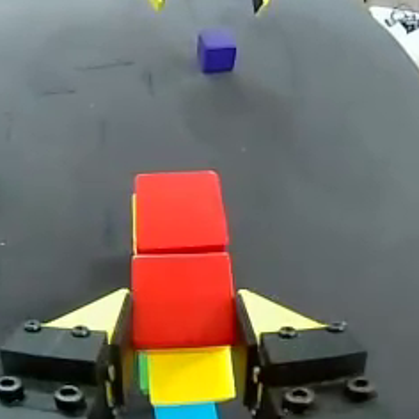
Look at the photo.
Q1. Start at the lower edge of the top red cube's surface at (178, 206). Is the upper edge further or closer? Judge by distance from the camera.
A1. further

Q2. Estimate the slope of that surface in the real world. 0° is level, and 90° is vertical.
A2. 3°

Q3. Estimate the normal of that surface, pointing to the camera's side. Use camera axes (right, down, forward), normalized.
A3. (0.06, -0.53, -0.84)

